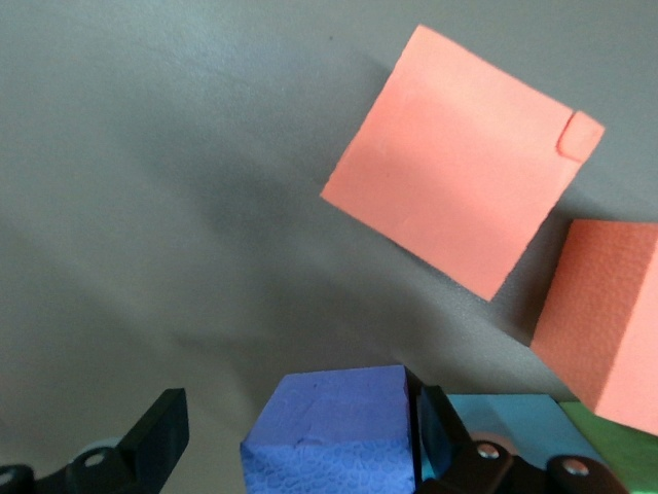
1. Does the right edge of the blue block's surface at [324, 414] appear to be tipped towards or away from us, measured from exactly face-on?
towards us
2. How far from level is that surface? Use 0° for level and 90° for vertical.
88°
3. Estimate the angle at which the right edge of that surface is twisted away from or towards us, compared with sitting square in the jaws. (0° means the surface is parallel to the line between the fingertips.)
towards us by 8°
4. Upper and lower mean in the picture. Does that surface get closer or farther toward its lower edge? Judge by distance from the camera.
closer
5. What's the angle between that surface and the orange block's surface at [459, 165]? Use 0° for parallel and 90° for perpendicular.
88°
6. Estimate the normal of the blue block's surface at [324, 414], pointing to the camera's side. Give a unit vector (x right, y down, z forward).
[-0.15, -0.98, -0.09]
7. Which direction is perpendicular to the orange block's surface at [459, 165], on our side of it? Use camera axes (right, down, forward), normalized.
[-0.20, 0.09, -0.98]
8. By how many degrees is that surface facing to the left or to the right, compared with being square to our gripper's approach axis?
to the left by 12°
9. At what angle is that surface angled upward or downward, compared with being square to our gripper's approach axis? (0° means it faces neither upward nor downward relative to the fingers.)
upward by 2°
